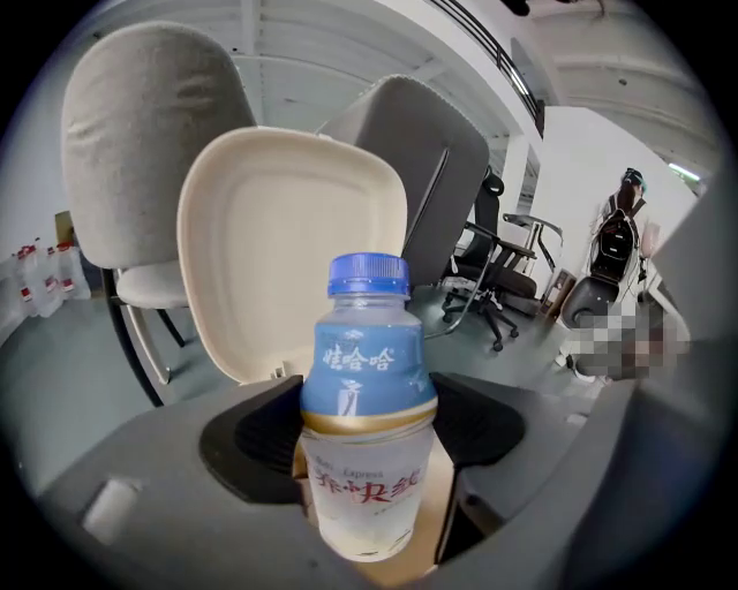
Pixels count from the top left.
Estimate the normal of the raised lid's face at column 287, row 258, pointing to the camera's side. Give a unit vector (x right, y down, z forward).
[0.53, 0.44, -0.72]
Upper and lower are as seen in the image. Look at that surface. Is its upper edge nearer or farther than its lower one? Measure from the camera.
nearer
